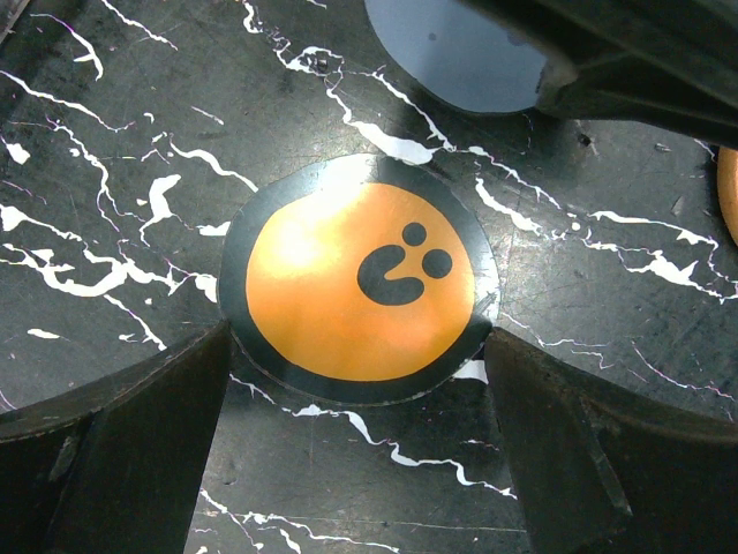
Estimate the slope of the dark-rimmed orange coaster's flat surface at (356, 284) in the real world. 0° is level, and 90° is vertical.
0 deg.
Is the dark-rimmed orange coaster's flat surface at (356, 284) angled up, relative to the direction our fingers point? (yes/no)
Yes.
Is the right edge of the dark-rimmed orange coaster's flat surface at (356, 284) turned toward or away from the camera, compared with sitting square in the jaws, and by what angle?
1 deg away from the camera.
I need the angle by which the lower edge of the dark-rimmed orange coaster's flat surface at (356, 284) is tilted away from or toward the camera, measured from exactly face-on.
7 deg away from the camera.
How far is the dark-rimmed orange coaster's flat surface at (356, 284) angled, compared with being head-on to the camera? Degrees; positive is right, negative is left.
0
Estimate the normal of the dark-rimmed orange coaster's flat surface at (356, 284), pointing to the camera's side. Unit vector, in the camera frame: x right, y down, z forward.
[0.03, 0.10, -0.99]
